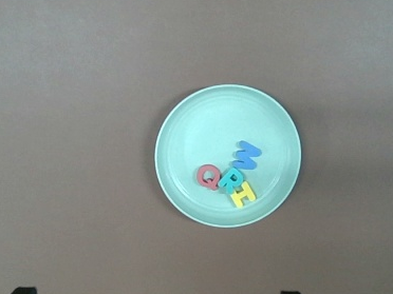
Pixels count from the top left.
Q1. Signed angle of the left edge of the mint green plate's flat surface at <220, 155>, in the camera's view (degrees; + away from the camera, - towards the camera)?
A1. -5

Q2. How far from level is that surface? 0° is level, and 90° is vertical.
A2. 1 deg.

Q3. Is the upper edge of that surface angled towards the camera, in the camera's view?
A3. Yes.

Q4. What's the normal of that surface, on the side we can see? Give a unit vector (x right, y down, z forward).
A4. (0.03, 0.16, -0.99)

